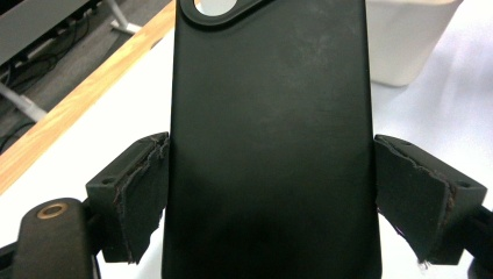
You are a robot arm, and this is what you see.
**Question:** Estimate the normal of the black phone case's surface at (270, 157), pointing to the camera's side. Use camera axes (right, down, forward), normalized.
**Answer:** [-0.02, -0.18, -0.98]

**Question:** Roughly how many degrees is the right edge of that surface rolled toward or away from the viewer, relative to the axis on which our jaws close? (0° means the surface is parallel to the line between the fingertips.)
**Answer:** Toward by 1 degree.

